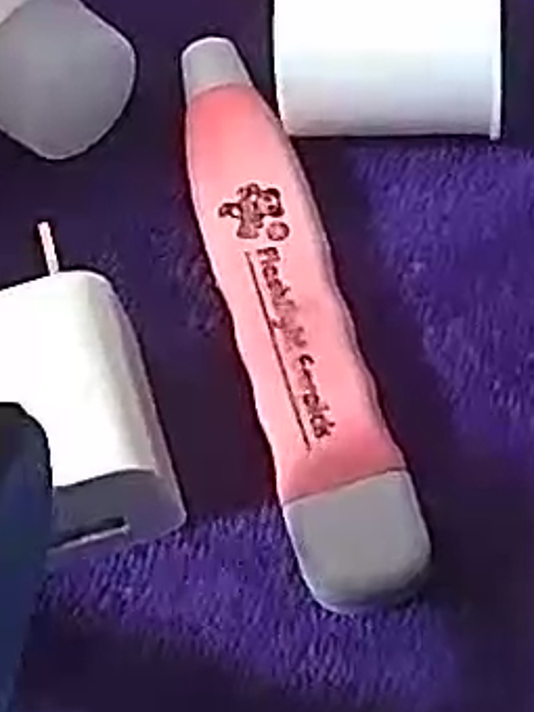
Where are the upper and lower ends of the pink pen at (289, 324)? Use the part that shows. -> (205, 39) and (375, 607)
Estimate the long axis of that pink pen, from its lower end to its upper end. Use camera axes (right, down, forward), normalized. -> x=-0.24, y=-0.87, z=0.44
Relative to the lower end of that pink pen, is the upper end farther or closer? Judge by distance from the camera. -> Farther.
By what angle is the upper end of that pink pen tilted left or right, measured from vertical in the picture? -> Left by 17 degrees.
